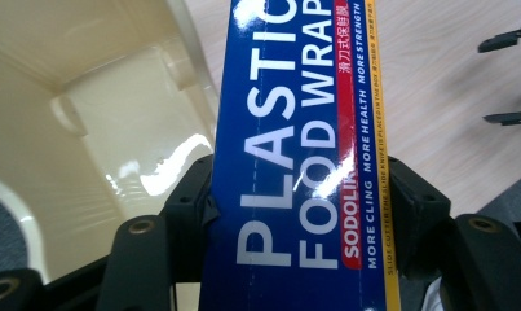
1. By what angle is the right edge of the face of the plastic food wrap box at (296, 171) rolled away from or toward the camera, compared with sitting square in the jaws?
0 degrees
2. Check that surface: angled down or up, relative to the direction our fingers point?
Up
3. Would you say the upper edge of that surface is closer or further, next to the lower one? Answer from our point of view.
Further
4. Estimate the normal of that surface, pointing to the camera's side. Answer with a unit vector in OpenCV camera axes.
[-0.03, -0.30, -0.95]
